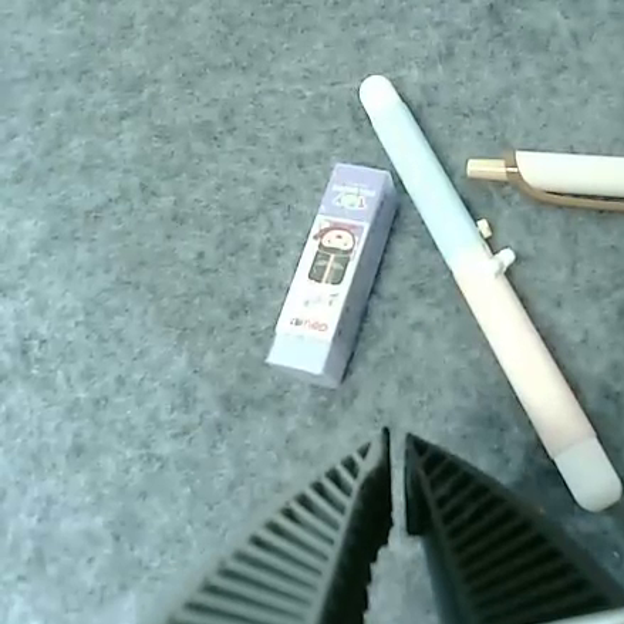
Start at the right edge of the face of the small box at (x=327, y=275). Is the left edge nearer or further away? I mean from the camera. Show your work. Normal (right, down, forward): [-0.37, -0.30, -0.88]
Result: Further away.
